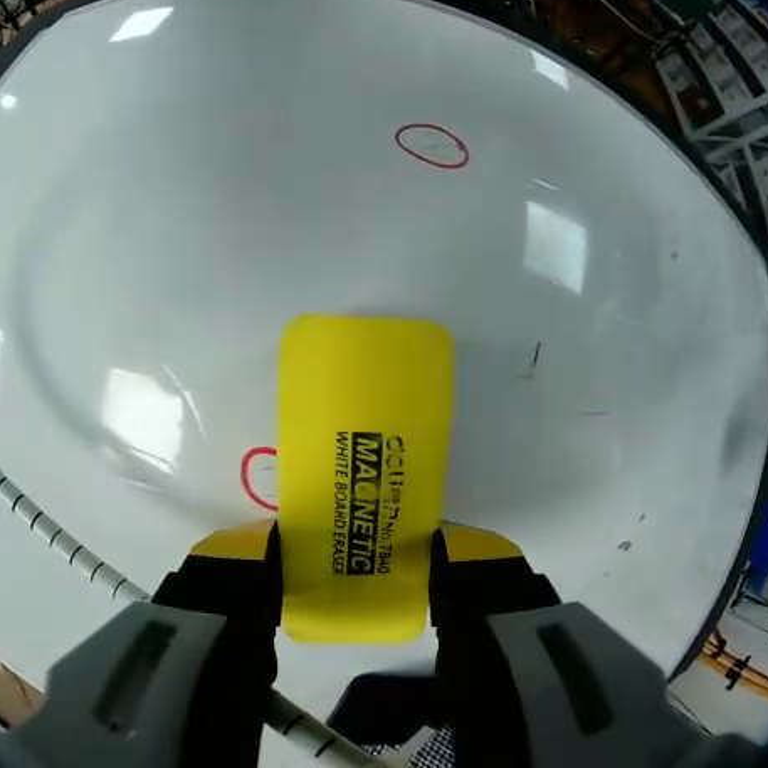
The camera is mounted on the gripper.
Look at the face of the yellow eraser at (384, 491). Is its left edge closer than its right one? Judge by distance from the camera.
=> Yes.
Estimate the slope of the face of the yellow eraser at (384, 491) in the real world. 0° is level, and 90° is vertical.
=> 1°.
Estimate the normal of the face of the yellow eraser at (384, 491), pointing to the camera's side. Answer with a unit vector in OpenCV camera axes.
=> (0.18, 0.01, -0.98)
